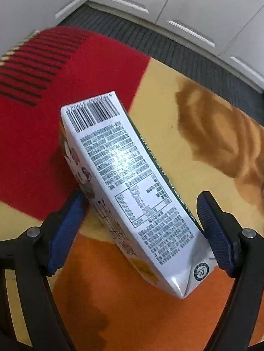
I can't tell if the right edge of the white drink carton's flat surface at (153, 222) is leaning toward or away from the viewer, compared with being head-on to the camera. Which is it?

away

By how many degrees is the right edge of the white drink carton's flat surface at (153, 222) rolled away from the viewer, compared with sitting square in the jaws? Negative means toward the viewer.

21

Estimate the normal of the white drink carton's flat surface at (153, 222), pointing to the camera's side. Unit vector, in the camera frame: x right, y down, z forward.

[0.33, -0.20, -0.92]

